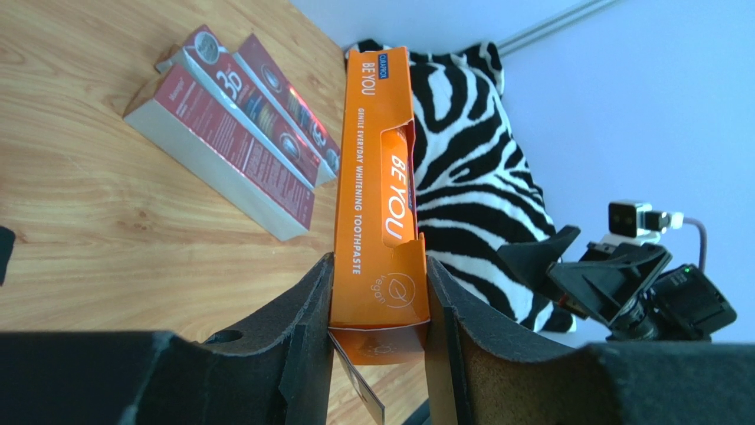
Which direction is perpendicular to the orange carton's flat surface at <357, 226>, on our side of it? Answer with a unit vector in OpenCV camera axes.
(-0.08, -0.59, -0.80)
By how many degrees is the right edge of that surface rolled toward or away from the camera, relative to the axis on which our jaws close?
4° toward
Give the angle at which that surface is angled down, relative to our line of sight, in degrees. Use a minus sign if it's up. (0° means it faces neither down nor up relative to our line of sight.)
-34
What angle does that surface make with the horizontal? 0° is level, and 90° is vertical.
65°
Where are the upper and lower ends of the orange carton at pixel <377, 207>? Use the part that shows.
<376, 48> and <378, 364>
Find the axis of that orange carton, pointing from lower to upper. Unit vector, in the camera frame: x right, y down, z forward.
(-0.01, -0.80, 0.60)
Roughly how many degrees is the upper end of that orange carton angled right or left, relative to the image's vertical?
0°
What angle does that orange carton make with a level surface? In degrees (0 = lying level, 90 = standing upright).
1°
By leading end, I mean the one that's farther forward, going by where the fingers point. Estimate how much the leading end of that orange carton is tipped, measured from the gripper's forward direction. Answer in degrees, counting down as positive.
-4
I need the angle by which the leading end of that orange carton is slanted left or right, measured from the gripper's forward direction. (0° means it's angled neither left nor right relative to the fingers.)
1° left
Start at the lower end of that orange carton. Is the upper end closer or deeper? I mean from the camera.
deeper
